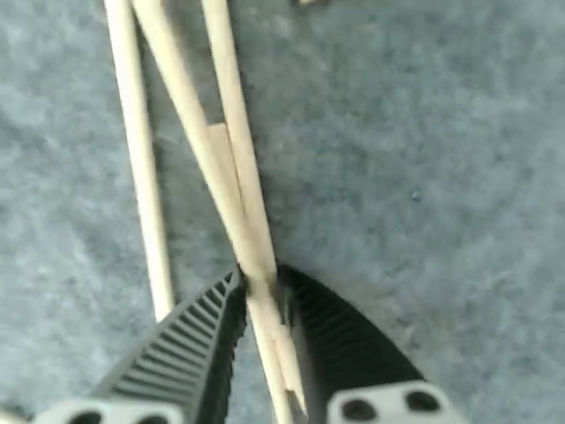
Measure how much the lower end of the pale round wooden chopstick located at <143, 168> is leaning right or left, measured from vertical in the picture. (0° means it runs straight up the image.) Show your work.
Ends: lower <166, 319>; upper <117, 0>
Result: right by 9°
